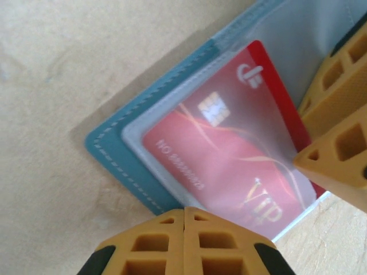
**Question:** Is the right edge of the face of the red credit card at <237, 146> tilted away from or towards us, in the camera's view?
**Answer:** Away from us.

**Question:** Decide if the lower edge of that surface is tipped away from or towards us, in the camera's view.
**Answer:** Away from us.

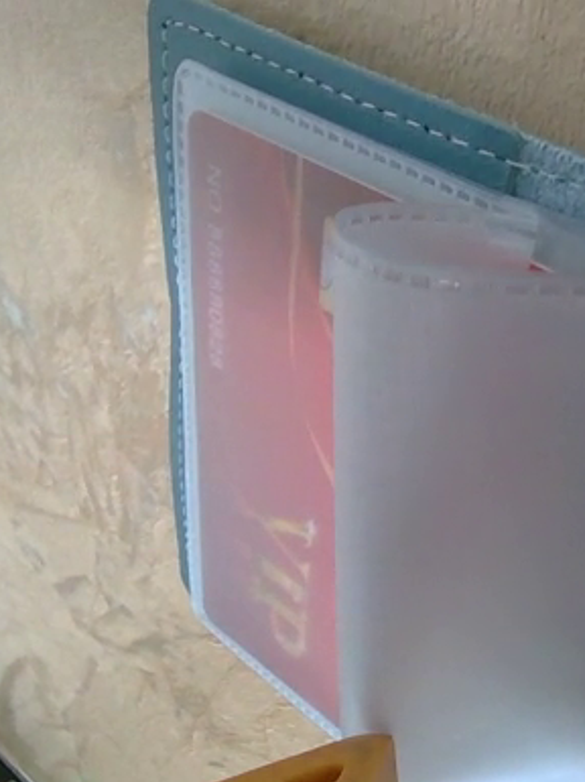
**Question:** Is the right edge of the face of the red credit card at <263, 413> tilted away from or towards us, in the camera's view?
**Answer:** Towards us.

